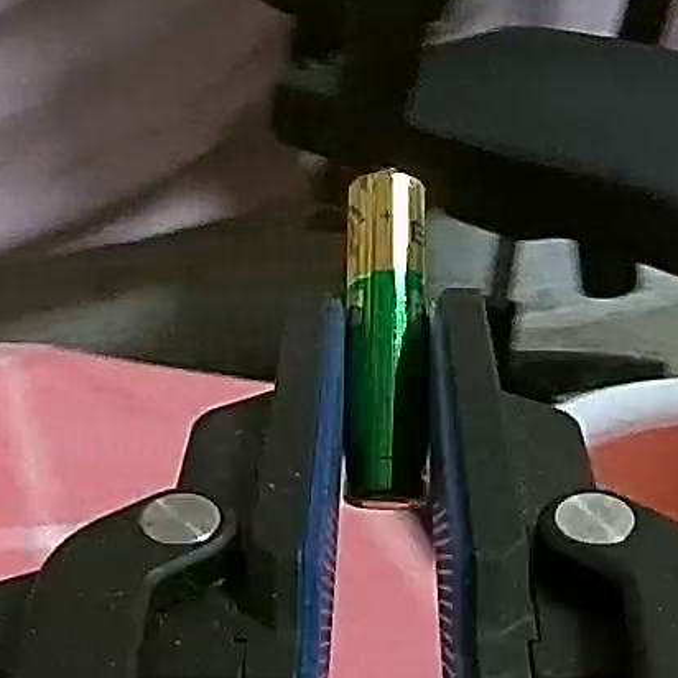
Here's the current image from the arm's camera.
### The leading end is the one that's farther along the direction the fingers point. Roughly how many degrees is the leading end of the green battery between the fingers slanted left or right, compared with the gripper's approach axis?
1° left

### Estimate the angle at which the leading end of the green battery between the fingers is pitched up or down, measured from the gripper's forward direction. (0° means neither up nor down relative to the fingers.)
34° up

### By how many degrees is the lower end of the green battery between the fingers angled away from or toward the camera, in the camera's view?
26° toward the camera

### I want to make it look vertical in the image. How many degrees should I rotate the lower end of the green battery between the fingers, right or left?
turn it 1° left

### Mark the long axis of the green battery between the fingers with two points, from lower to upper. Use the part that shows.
(389, 505) and (381, 170)

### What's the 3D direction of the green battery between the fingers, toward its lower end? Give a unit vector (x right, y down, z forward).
x=0.00, y=0.90, z=-0.43

